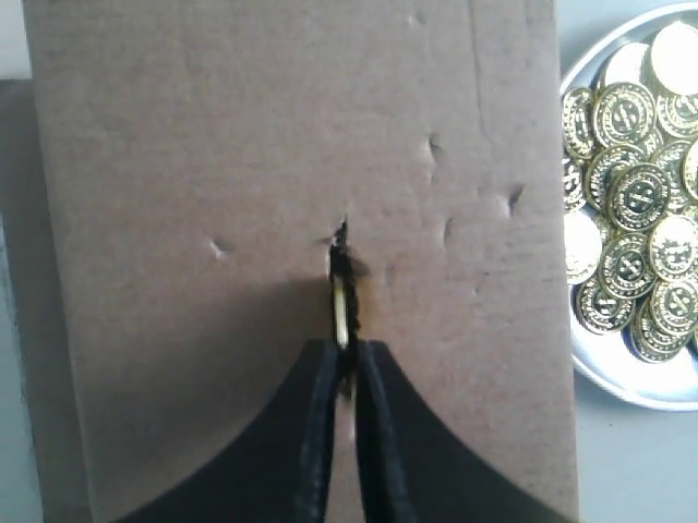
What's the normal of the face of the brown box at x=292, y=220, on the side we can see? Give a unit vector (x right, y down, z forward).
(0.21, 0.12, -0.97)
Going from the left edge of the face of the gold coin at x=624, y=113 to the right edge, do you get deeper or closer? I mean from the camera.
deeper
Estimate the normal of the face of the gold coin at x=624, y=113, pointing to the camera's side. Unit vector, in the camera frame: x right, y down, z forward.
(0.28, 0.16, -0.95)
